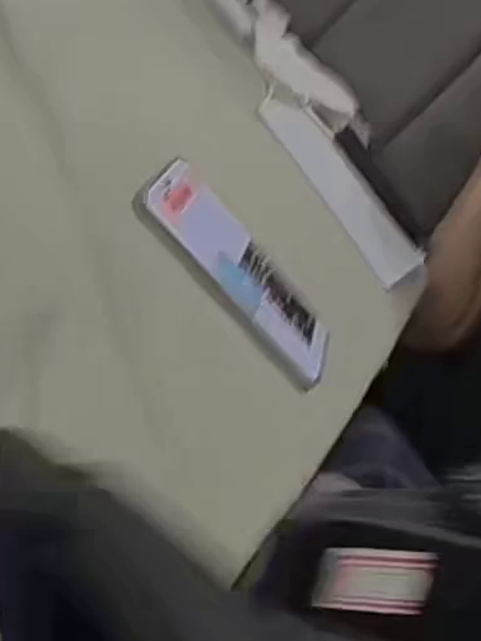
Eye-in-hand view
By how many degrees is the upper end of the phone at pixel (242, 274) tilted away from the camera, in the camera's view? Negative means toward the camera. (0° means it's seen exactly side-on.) -5
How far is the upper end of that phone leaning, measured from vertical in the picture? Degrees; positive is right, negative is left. -40
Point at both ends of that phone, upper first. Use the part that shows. (158, 174) and (325, 376)
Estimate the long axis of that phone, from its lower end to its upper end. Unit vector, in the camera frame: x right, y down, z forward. [-0.63, -0.76, -0.13]
